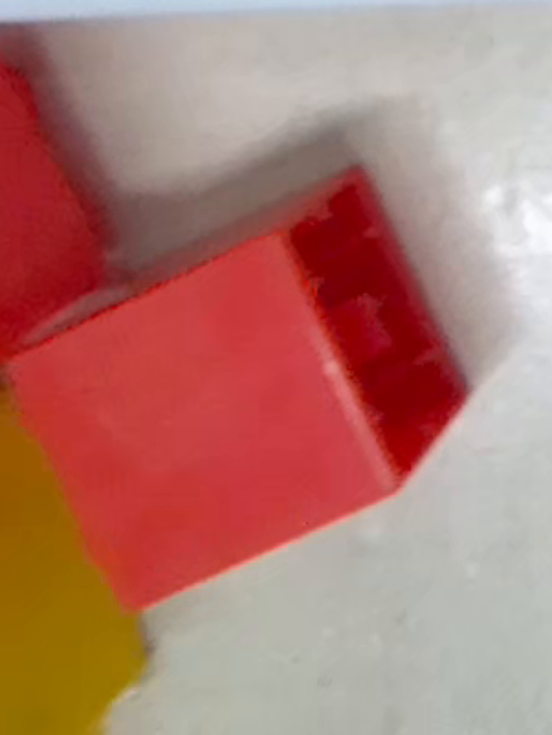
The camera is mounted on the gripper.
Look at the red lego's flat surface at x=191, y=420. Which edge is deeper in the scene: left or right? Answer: The left edge.
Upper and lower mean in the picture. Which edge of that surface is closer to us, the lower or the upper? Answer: The upper edge.
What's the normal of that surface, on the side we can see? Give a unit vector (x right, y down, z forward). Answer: [-0.54, 0.49, -0.69]
